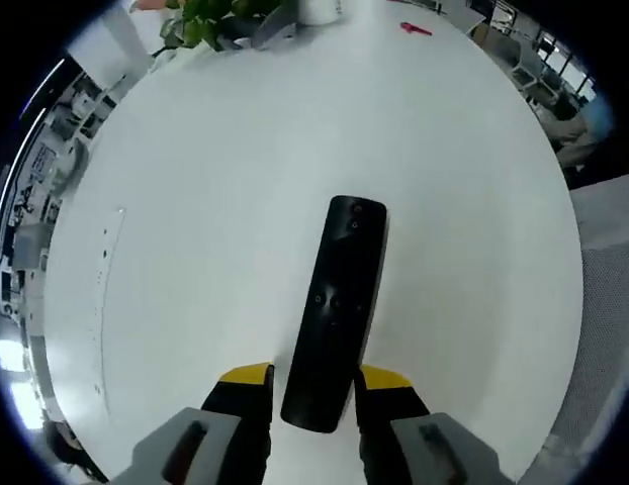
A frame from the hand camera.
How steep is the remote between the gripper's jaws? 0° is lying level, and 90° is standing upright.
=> 10°
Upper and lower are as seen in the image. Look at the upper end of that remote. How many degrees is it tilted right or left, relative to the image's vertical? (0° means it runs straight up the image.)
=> Right by 13°
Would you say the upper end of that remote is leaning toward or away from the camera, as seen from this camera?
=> Away
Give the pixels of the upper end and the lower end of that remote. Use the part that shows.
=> (359, 197) and (306, 430)
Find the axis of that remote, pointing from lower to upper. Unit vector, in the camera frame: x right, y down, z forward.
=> (0.24, -0.88, 0.41)
